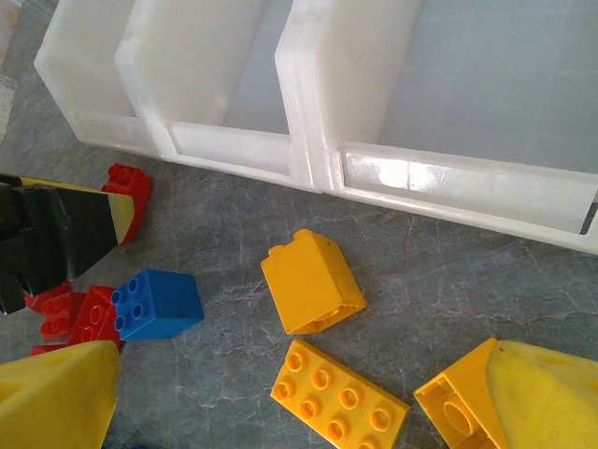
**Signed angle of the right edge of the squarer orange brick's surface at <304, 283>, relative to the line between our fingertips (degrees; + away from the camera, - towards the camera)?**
-30

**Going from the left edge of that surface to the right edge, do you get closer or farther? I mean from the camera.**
Closer.

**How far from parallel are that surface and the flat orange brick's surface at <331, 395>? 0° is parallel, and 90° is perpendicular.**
2°.

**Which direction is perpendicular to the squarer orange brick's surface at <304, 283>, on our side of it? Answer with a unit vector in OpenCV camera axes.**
x=-0.50, y=-0.24, z=-0.83

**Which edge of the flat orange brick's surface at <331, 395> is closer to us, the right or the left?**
Right.

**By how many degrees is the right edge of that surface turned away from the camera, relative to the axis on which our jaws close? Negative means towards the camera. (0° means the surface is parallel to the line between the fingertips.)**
-28

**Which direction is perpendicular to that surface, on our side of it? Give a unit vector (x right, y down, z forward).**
x=-0.49, y=-0.27, z=-0.83

